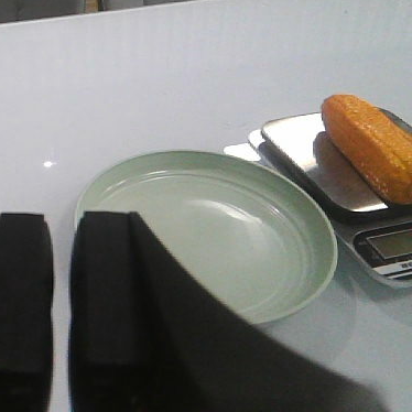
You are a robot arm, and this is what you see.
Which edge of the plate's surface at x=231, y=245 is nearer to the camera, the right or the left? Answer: Left.
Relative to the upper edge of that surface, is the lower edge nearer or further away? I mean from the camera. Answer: Nearer.
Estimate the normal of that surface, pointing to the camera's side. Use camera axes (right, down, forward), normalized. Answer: x=0.09, y=-0.76, z=-0.65
